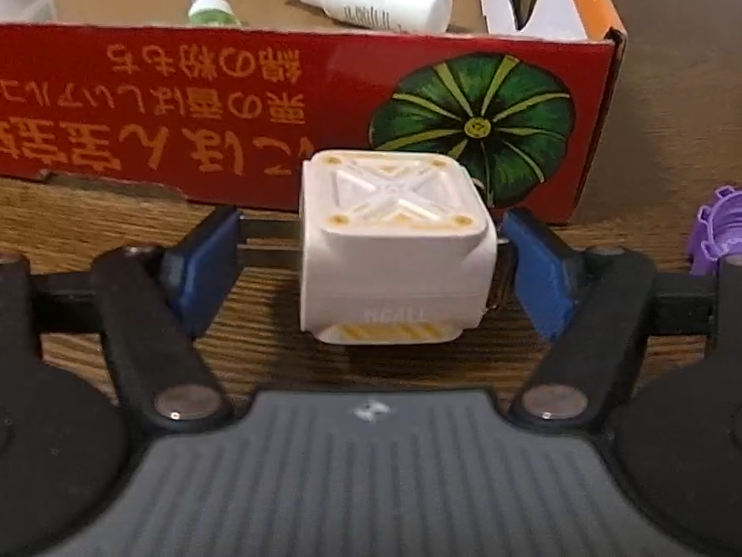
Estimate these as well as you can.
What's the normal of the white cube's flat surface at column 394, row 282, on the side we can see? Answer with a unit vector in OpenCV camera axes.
(0.04, 0.53, -0.85)

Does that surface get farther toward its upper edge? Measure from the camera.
Nope.

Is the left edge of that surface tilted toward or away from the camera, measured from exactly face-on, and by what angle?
Toward the camera by 5 deg.

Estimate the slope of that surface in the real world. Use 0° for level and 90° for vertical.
72 deg.

